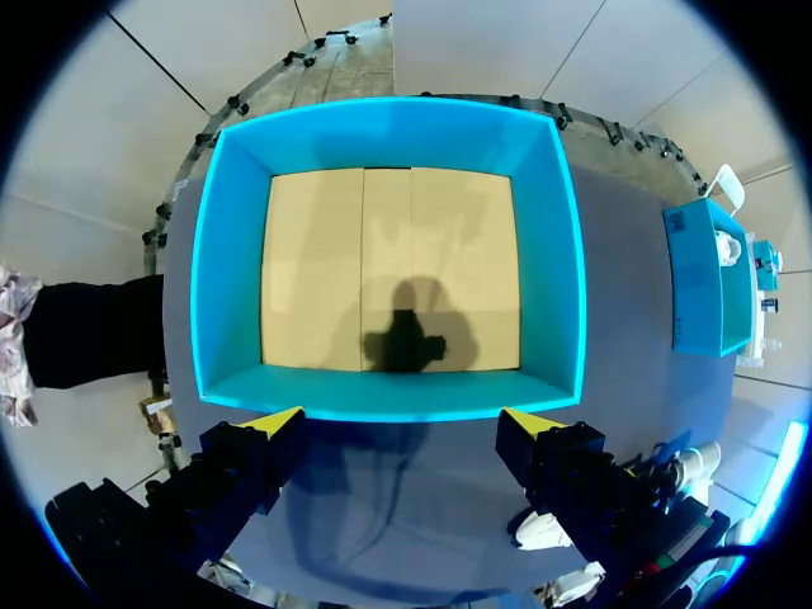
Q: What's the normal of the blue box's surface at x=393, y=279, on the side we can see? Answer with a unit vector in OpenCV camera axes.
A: x=0.01, y=-0.02, z=-1.00
